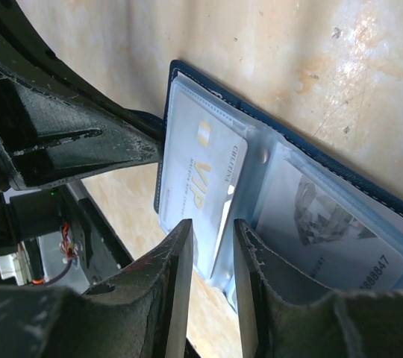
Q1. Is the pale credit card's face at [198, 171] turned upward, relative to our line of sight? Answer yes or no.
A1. No

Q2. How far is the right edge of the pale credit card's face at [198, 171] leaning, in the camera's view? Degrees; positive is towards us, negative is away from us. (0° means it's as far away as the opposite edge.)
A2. 56

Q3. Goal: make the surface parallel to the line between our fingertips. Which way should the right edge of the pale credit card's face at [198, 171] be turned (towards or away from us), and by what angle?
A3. Turn it away from us by 52°

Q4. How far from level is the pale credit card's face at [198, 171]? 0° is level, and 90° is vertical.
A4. 3°

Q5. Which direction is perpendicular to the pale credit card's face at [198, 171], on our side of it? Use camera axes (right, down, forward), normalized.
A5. [-0.82, 0.16, -0.56]

